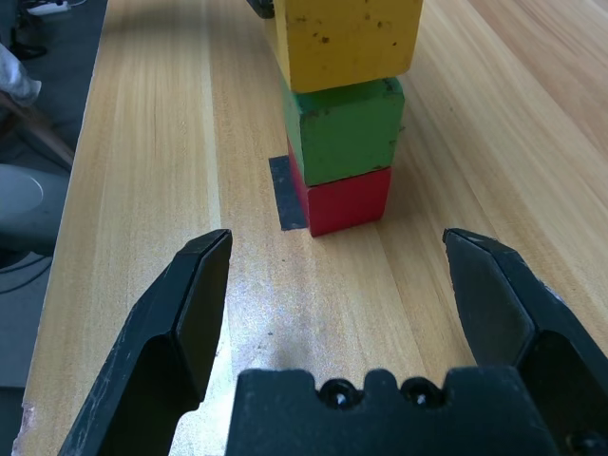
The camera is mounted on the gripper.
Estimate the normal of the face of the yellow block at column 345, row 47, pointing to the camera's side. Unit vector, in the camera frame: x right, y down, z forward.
x=0.21, y=0.78, z=-0.58
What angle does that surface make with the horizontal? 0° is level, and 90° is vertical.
87 deg
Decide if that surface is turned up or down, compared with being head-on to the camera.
down
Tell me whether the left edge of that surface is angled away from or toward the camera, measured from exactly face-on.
toward the camera
